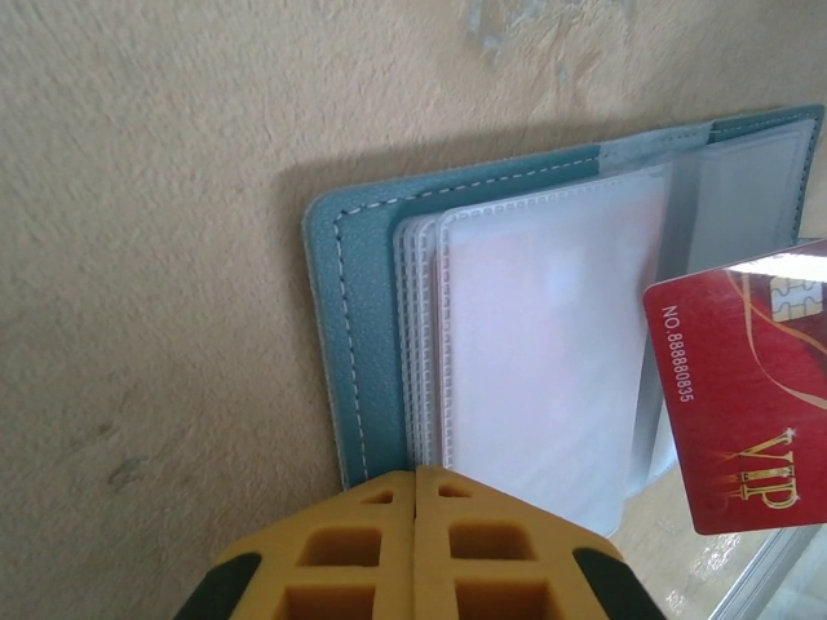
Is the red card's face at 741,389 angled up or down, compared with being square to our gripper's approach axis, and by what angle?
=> down by 5 degrees
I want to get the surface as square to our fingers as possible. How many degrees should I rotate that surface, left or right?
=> turn it right by 9 degrees
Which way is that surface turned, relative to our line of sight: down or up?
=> down
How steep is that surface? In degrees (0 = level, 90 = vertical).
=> 44 degrees
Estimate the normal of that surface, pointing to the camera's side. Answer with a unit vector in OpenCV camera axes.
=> [-0.15, 0.51, -0.85]
